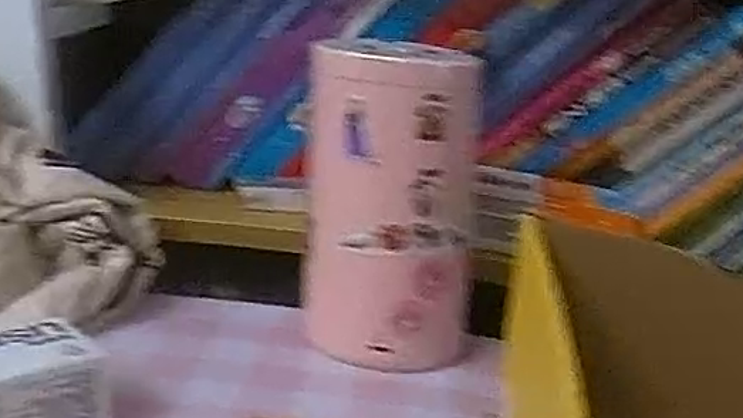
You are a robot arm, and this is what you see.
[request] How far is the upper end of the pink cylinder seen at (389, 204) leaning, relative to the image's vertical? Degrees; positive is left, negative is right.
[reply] -2
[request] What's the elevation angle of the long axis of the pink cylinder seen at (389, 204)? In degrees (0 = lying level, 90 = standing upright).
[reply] 88 degrees.
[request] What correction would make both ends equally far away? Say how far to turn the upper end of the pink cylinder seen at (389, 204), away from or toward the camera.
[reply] Turn it 15 degrees away from the camera.
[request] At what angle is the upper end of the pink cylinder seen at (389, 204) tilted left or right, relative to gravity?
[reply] 1 degree left.
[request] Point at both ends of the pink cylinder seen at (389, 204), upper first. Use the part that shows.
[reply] (391, 41) and (381, 368)
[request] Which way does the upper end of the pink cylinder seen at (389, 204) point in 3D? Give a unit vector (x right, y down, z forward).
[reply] x=0.05, y=-0.97, z=-0.25
